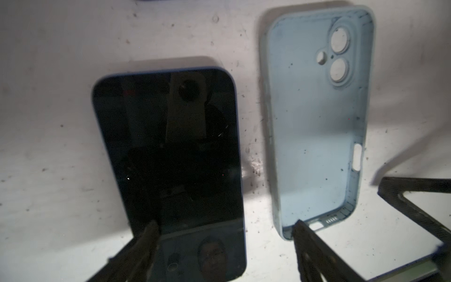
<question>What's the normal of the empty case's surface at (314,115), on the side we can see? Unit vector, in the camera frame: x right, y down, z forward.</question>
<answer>[0.24, 0.26, -0.94]</answer>
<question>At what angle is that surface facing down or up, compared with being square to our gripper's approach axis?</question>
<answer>12° up</answer>
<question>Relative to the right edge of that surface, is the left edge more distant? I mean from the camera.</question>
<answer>no</answer>
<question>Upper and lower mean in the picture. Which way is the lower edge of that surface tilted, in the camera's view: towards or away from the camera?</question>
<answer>away</answer>
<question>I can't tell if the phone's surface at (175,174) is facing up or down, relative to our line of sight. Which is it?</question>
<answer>down</answer>
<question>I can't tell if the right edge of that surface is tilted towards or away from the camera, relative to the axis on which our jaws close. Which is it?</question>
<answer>away</answer>
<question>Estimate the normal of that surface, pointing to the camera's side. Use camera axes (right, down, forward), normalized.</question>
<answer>[0.20, 0.29, -0.94]</answer>
